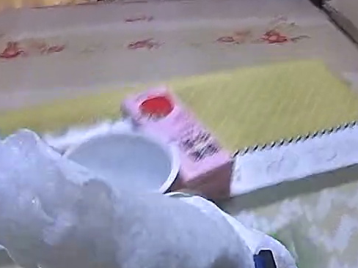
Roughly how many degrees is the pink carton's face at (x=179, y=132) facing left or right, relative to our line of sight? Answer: right by 10 degrees
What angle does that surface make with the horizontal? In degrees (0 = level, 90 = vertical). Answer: 9 degrees
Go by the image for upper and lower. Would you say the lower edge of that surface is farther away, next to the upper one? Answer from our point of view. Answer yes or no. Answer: no
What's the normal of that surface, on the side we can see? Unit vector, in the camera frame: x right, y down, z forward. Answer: [0.12, -0.73, -0.67]
